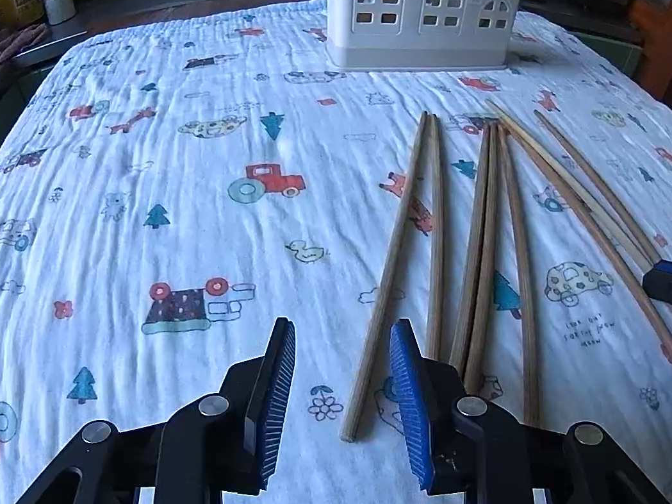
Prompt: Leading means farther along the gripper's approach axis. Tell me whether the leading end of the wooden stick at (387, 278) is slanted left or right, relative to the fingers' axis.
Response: right

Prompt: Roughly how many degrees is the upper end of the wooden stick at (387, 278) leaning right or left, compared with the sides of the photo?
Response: 14 degrees right

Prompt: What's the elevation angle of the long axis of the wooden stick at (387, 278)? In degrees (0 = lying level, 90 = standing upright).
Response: 0 degrees

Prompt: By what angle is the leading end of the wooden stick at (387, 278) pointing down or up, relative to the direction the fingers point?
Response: 33 degrees up

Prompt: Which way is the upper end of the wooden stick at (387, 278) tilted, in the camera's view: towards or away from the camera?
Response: away from the camera

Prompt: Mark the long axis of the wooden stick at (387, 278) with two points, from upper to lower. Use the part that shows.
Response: (423, 112) and (344, 440)

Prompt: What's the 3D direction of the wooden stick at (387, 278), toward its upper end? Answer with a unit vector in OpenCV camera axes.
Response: (0.27, -0.75, 0.60)

